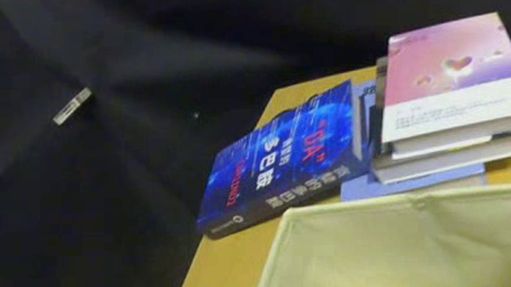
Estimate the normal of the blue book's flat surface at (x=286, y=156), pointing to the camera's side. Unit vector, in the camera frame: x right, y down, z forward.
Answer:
[-0.71, -0.57, -0.41]
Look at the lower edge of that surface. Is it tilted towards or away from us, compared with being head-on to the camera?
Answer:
towards us
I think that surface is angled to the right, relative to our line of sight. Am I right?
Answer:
no
